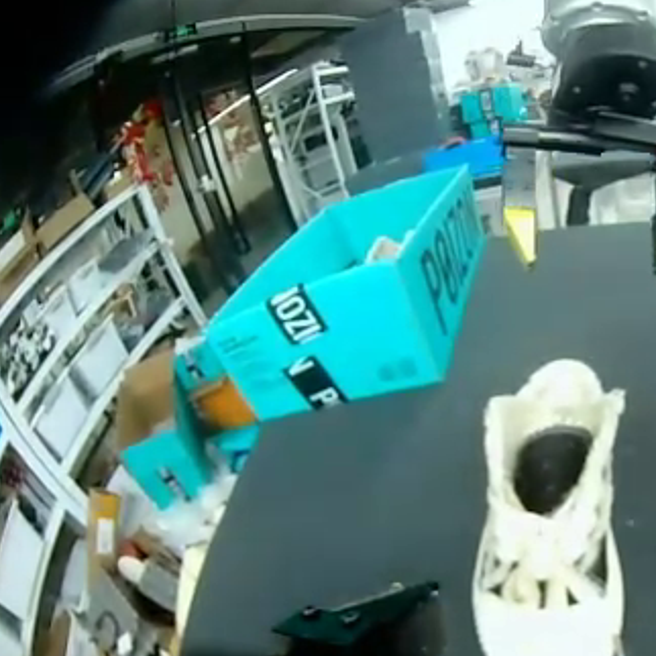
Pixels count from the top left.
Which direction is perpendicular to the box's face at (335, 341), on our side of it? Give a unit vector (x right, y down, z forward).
(-0.30, 0.56, -0.77)
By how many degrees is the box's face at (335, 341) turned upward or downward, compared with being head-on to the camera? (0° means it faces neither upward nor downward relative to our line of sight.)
down by 37 deg
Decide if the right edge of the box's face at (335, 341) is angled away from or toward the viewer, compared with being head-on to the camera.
toward
